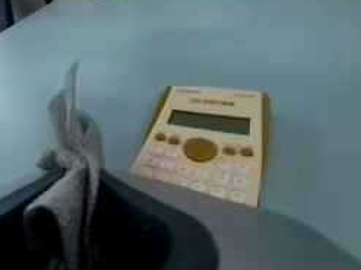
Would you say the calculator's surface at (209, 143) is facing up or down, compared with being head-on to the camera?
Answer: up
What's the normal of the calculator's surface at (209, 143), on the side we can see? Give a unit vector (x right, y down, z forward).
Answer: (-0.10, -0.62, -0.78)
